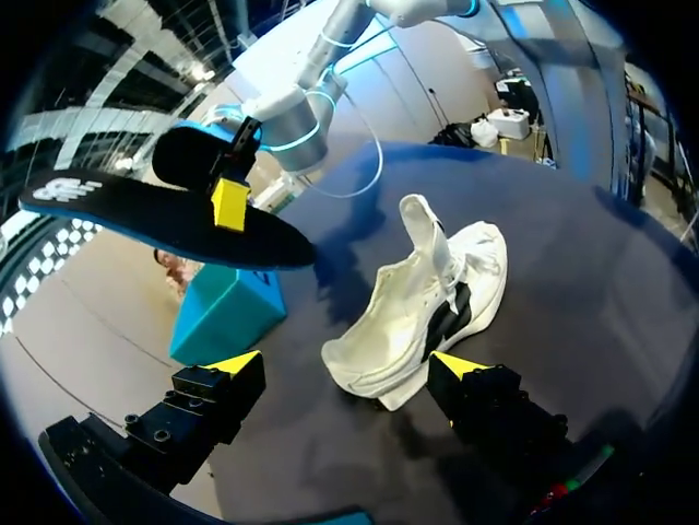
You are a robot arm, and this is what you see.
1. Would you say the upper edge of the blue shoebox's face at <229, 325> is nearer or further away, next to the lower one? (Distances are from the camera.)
Nearer
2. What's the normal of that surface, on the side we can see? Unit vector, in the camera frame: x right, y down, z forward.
(0.41, 0.44, -0.80)
